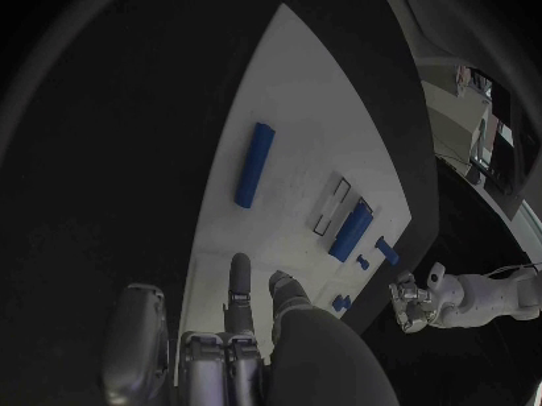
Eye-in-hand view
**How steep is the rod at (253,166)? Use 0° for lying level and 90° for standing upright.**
1°

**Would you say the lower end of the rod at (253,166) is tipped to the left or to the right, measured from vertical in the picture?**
left

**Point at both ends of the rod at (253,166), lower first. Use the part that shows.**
(241,206) and (266,124)

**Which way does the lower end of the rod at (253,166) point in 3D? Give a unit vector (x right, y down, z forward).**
[-0.39, 0.89, 0.23]

